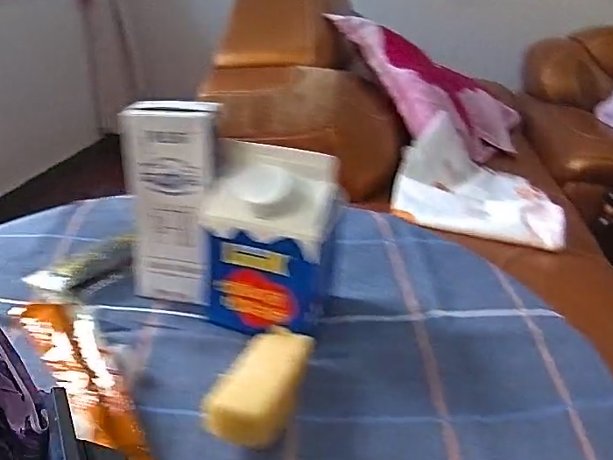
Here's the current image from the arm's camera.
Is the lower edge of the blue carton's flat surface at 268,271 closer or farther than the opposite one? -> farther
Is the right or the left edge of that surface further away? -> the left edge
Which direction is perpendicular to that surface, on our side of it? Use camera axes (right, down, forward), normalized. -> (-0.25, 0.37, -0.90)
